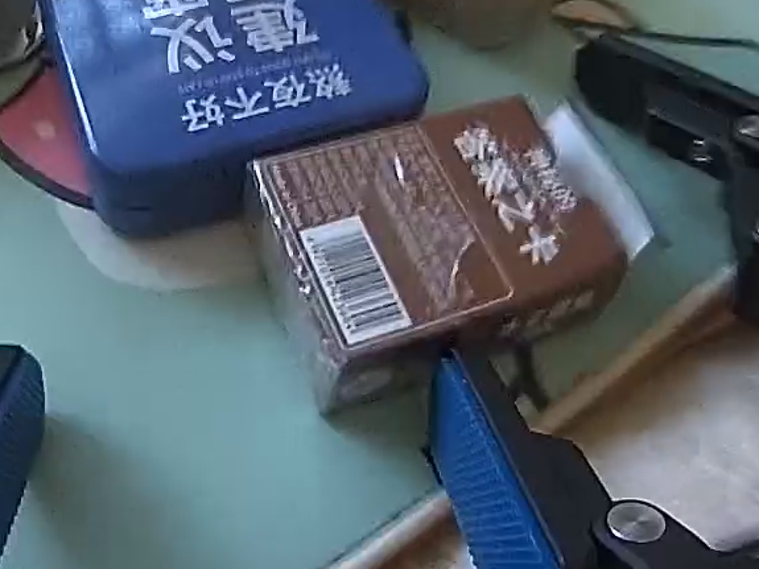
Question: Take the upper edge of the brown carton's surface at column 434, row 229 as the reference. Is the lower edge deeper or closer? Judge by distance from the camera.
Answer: closer

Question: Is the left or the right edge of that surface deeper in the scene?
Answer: the right edge

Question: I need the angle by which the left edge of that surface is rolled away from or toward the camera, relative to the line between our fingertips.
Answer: 0 deg

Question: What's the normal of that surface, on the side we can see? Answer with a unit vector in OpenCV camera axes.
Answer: x=0.16, y=-0.49, z=-0.85

